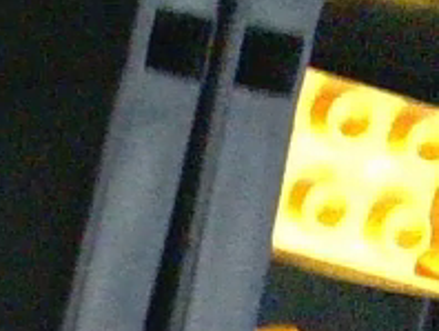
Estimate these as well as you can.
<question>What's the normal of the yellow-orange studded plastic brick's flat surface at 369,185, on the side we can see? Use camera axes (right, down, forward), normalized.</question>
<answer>[0.60, -0.01, -0.80]</answer>
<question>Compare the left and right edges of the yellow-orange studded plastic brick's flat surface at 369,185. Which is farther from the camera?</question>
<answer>The right edge</answer>
